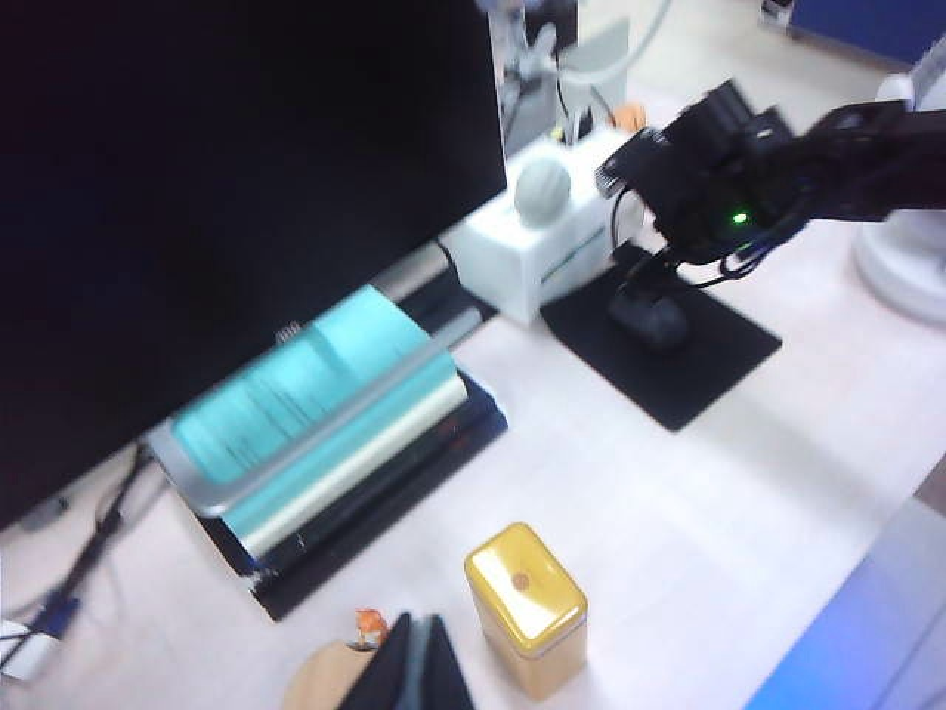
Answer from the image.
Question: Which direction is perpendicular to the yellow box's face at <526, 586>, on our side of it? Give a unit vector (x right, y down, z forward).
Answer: x=-0.18, y=-0.60, z=-0.78

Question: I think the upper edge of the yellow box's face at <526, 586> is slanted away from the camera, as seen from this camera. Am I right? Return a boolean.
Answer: true

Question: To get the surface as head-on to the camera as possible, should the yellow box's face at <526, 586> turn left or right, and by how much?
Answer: turn it 7° right

